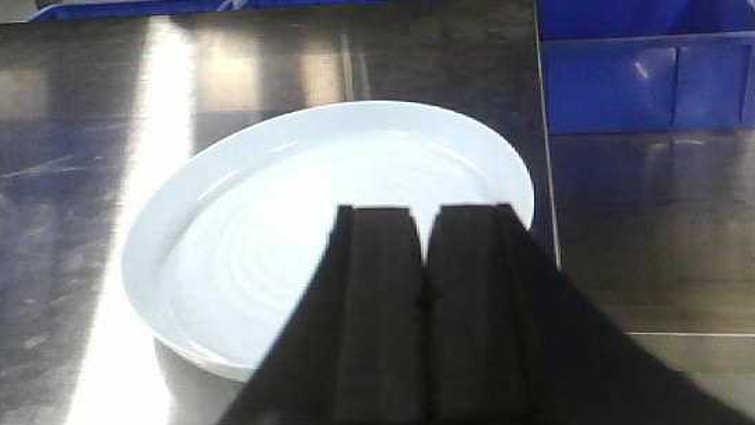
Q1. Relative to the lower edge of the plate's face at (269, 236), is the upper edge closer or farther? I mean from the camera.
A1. Farther

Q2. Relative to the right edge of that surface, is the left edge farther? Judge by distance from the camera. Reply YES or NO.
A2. YES

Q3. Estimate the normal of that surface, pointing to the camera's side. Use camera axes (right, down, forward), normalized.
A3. [-0.10, -0.78, -0.61]

